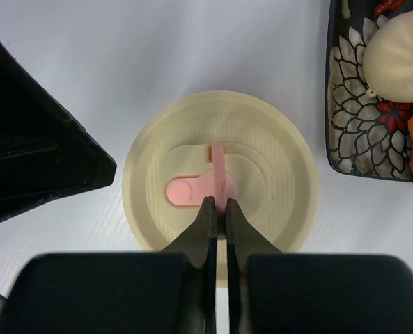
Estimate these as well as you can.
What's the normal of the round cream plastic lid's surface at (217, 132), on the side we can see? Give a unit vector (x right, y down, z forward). [-0.17, 0.01, -0.98]
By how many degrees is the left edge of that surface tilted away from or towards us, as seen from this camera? Away by 8 degrees
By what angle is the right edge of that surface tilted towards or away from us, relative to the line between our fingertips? Towards by 6 degrees
